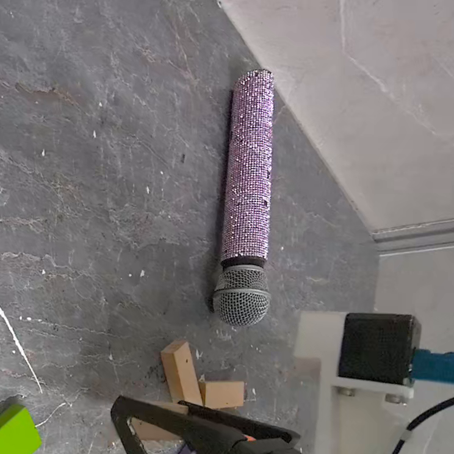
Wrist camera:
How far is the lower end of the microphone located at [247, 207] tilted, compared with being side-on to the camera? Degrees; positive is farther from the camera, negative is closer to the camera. -26
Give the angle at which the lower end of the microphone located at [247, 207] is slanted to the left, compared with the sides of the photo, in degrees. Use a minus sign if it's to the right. 4
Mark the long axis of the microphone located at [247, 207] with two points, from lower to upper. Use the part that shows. [239, 326] and [255, 70]
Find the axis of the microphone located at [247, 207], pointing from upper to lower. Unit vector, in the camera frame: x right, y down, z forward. (-0.01, 0.92, -0.39)
